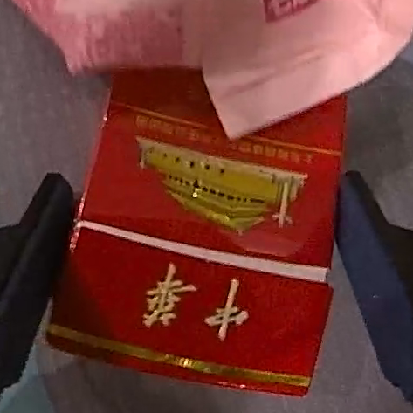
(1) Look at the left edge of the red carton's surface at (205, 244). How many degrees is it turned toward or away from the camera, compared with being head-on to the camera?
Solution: toward the camera by 5°
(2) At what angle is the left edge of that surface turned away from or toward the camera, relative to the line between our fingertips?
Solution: toward the camera by 4°
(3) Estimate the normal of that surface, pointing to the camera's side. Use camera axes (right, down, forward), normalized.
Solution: (0.09, -0.20, -0.98)
